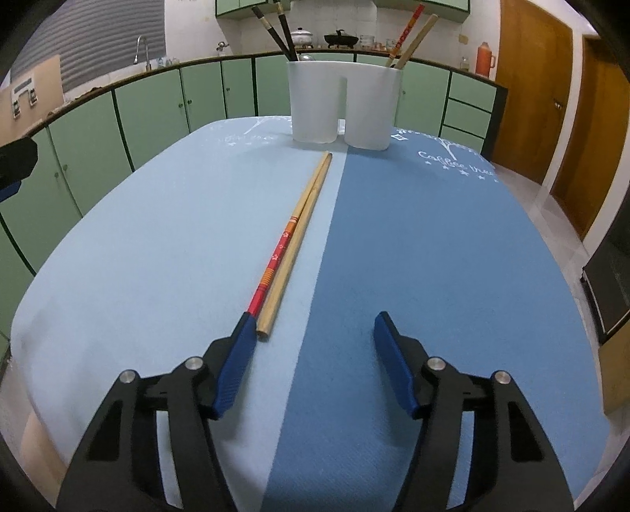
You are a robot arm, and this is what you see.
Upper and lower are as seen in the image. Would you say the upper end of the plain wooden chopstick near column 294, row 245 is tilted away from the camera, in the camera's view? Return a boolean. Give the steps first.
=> Ends: upper column 331, row 153; lower column 260, row 338
Axis, lower to upper (right, down, forward): x=0.20, y=-0.70, z=0.69
Result: true
